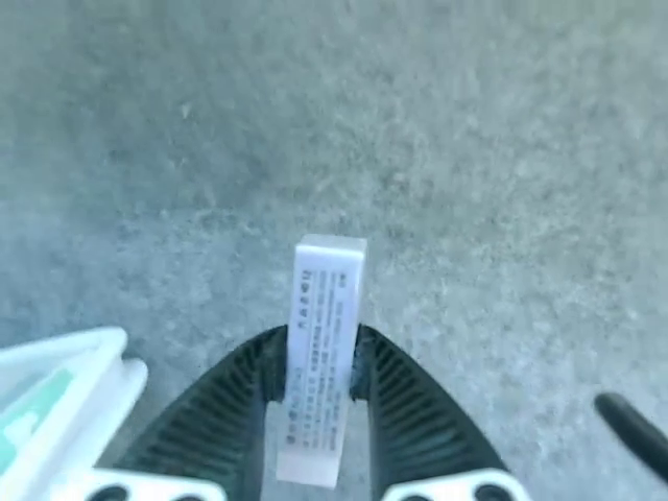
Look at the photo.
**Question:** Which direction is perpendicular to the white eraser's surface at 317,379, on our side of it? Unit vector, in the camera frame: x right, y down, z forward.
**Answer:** x=-0.04, y=0.26, z=-0.96

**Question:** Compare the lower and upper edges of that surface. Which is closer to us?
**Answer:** Upper.

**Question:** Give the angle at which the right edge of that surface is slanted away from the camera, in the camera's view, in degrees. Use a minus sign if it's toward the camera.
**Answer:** -5

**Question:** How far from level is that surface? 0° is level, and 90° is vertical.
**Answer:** 11 degrees.

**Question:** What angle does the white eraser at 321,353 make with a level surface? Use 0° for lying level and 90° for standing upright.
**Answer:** 10 degrees.

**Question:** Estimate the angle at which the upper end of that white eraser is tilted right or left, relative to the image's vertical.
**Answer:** 6 degrees right.

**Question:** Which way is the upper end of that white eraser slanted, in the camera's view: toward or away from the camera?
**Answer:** Toward.

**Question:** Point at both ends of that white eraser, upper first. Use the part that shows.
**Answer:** 334,235 and 306,486

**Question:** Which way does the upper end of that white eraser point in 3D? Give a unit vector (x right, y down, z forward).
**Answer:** x=0.11, y=-0.96, z=-0.27

